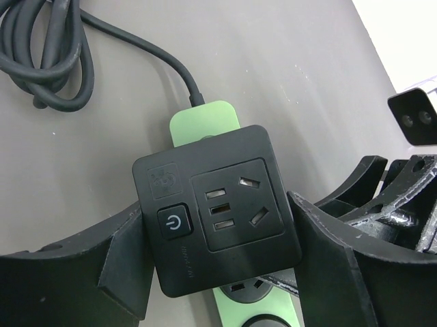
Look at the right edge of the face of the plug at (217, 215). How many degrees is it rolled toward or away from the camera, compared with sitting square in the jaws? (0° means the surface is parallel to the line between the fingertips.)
away from the camera by 2 degrees

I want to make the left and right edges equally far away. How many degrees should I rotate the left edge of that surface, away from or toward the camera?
turn it toward the camera by 1 degree

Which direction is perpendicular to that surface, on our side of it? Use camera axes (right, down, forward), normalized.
x=-0.01, y=-0.09, z=-1.00

